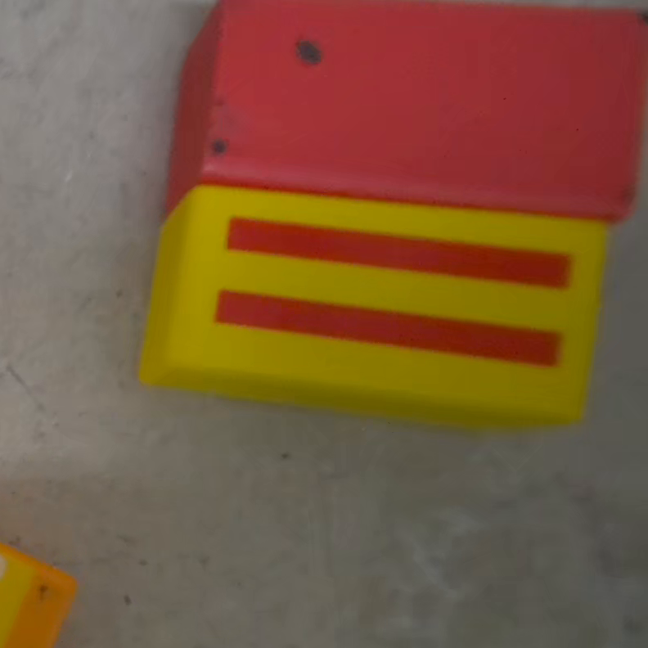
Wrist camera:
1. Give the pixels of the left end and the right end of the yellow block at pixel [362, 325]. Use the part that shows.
[215, 305] and [557, 351]
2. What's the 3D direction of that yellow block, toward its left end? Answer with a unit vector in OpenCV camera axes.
x=-0.85, y=-0.21, z=-0.48
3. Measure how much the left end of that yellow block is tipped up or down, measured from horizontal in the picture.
8 degrees up
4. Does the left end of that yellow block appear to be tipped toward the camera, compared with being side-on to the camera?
Yes
